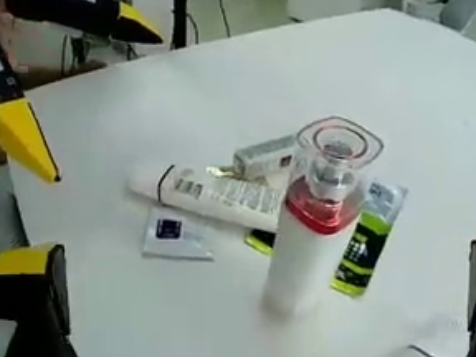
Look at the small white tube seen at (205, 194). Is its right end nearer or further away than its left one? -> nearer
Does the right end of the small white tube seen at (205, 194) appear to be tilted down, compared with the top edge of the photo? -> yes
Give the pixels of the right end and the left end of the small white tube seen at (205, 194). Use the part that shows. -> (280, 212) and (131, 171)
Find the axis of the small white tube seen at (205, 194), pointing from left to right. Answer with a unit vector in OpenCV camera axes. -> x=0.96, y=0.24, z=-0.14
